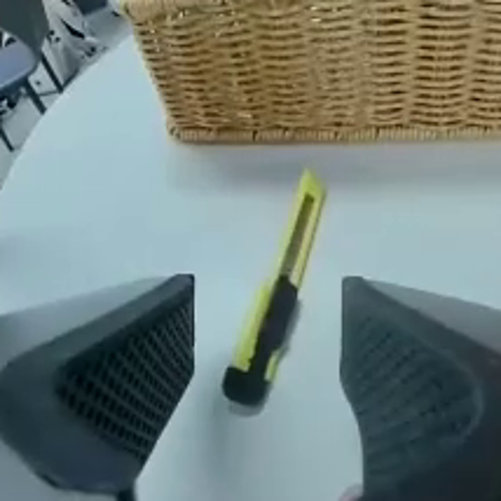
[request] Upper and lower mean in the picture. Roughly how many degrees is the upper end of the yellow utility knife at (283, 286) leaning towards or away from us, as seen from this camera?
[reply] away from us by 23 degrees
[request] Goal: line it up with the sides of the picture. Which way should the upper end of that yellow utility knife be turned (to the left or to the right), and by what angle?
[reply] turn it to the left by 18 degrees
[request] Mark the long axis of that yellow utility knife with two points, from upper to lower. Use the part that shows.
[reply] (317, 174) and (243, 406)
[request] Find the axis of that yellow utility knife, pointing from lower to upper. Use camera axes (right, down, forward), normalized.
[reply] x=0.34, y=-0.85, z=0.41
